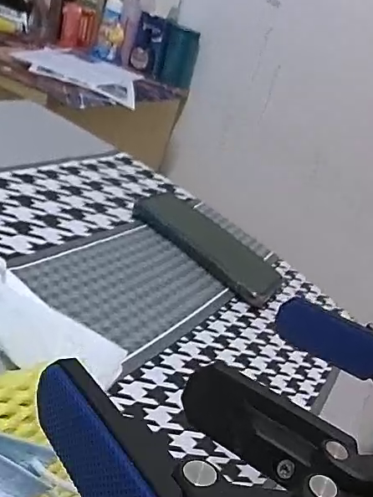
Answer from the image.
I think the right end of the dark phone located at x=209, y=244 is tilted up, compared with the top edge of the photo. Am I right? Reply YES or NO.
NO
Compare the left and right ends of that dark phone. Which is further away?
Left
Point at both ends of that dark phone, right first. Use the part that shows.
x=274, y=298 and x=141, y=194
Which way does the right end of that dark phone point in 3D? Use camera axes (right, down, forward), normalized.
x=0.78, y=0.55, z=-0.30
